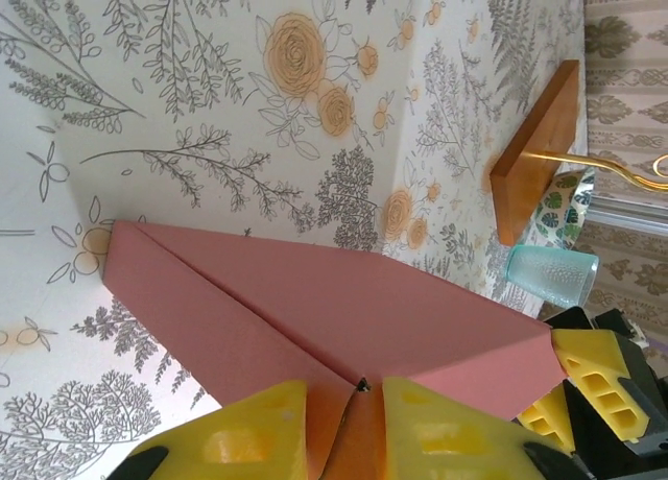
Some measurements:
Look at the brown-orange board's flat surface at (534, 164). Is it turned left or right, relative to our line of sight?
right
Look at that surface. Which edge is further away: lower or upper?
lower
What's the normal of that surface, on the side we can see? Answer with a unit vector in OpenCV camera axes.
(0.72, 0.26, -0.64)
